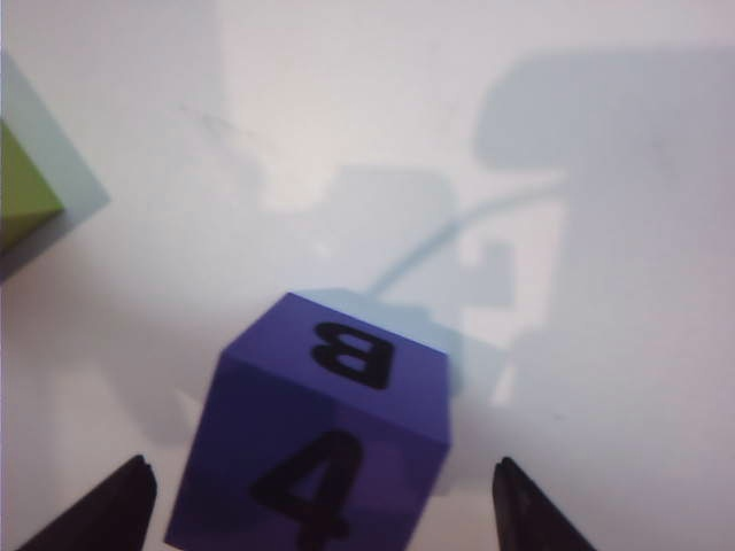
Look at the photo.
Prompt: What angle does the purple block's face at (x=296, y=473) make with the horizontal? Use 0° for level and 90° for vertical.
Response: 4 deg

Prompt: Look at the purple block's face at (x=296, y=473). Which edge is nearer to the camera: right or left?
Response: right

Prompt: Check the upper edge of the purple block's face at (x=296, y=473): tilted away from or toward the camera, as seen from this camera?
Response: toward

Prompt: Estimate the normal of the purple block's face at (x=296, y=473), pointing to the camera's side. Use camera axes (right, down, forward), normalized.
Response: x=-0.15, y=0.16, z=-0.98

